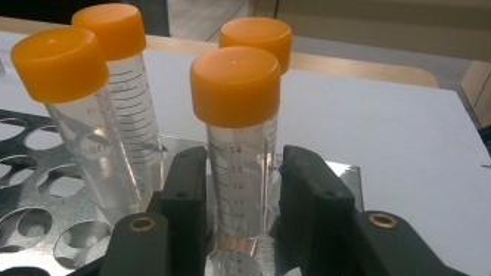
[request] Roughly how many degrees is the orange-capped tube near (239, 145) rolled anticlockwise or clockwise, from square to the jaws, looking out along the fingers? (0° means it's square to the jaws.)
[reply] 6 deg anticlockwise
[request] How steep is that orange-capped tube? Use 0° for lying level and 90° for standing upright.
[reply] 84 deg
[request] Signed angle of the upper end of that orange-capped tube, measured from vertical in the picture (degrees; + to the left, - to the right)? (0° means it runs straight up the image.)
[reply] 3
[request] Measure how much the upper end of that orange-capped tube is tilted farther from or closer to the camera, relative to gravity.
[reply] 4 deg closer
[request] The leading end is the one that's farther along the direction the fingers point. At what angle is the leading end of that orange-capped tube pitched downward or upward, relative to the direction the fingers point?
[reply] 62 deg down
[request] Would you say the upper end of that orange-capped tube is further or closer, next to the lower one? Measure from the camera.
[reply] Closer
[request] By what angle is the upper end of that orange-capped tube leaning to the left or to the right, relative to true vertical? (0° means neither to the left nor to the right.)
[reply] 5 deg left
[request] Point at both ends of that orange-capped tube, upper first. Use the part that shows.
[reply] (234, 48) and (243, 237)
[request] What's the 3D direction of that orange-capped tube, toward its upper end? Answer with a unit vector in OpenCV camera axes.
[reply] (-0.03, -0.77, -0.63)
